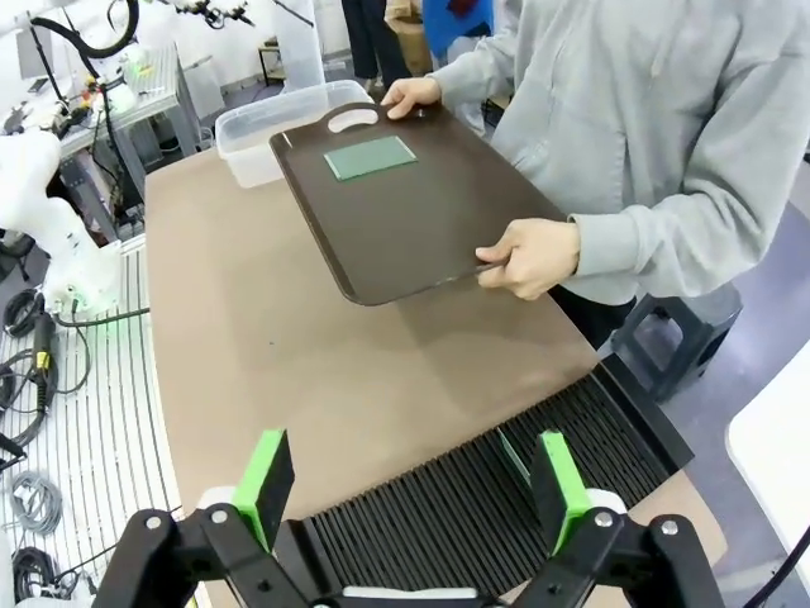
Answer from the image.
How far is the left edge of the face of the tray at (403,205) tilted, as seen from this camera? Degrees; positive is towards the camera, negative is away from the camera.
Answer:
-3
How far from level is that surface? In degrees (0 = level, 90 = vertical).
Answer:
1°
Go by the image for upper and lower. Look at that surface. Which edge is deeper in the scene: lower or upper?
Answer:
upper
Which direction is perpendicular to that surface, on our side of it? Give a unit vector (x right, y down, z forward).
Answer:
(-0.03, -0.61, -0.79)
